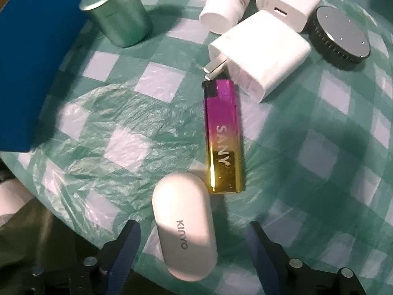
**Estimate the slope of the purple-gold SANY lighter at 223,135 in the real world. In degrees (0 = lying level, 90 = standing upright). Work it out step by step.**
Ends: lower 227,193; upper 217,77
Axis, upper to lower (right, down, forward): [0.07, 0.99, -0.12]
Up: [-0.11, -0.10, -0.99]
Result: 1 degree

